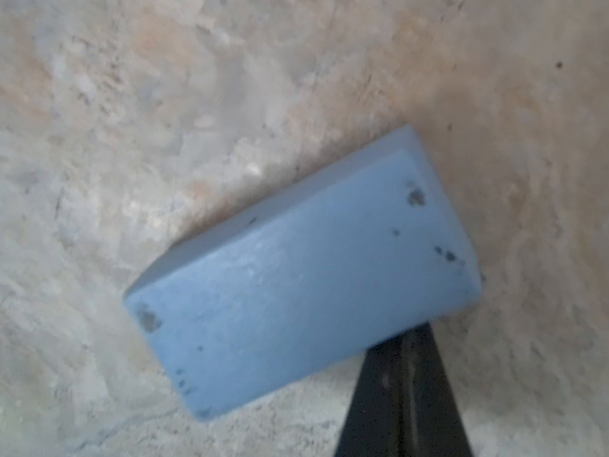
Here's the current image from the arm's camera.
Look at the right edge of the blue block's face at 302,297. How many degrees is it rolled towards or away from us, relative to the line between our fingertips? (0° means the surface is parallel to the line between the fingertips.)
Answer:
towards by 5°
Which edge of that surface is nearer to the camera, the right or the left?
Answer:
right
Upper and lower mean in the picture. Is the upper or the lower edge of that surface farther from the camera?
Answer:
lower
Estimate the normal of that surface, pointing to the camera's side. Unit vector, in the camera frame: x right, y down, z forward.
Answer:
[-0.26, 0.44, -0.86]
